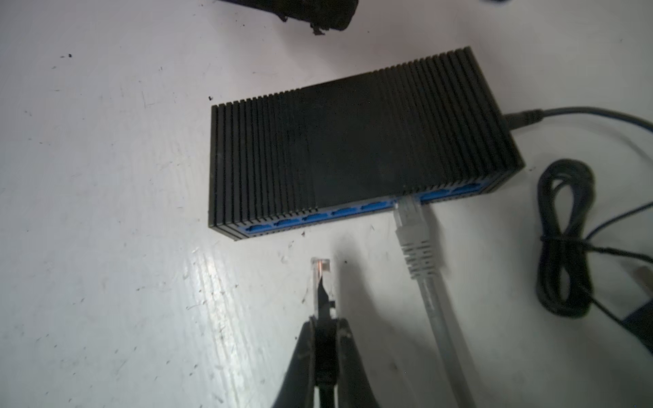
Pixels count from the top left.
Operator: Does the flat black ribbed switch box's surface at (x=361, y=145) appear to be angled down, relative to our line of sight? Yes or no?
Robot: No
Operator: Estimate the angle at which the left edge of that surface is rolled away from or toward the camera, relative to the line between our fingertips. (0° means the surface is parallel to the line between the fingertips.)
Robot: Away from the camera by 8 deg
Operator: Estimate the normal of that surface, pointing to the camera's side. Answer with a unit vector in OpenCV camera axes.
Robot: (-0.12, -0.31, -0.94)
